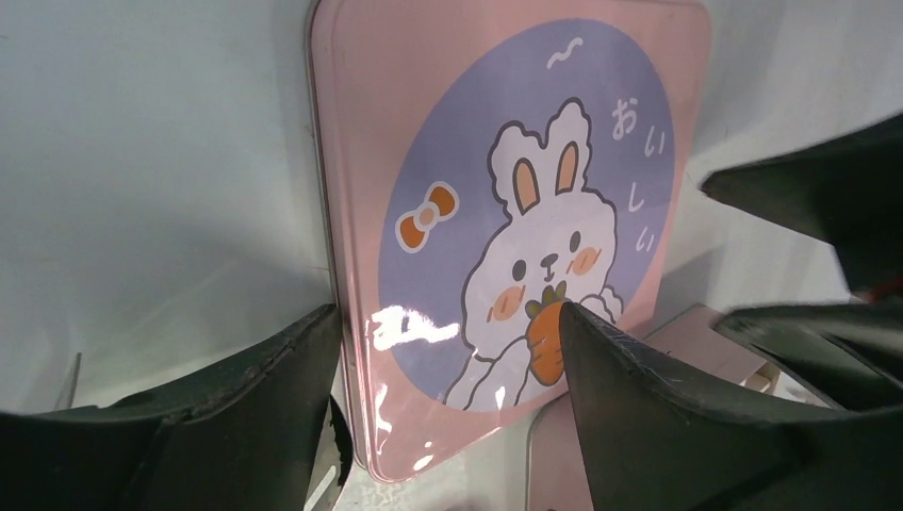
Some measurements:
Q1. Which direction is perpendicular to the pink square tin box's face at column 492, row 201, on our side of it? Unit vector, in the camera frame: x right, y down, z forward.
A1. (0.57, 0.34, -0.75)

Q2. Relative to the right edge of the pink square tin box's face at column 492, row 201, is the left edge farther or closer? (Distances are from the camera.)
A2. closer

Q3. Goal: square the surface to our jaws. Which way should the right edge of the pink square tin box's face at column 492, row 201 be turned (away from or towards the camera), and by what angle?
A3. turn it towards the camera by 35 degrees

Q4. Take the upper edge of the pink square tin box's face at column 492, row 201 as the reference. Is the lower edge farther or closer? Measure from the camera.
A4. farther

